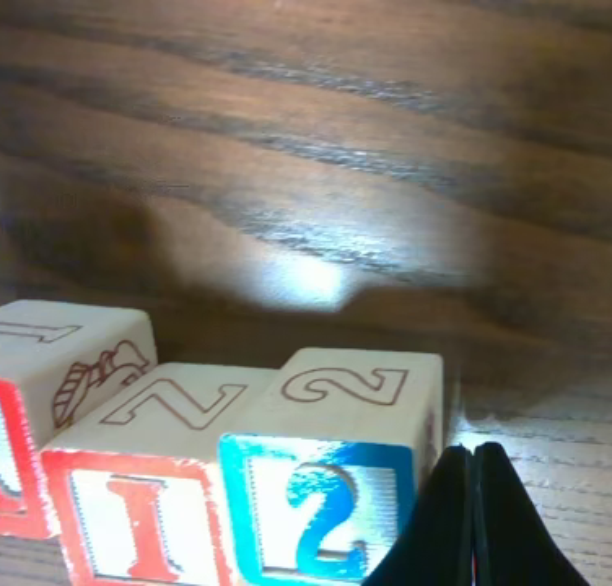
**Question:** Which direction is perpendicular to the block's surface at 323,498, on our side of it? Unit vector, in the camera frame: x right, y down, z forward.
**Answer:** [-0.35, 0.29, -0.89]

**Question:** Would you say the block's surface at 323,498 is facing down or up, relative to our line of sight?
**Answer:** down

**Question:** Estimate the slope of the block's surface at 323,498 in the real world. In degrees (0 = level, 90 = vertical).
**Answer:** 2 degrees

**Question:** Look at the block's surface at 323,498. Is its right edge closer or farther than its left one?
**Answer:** closer

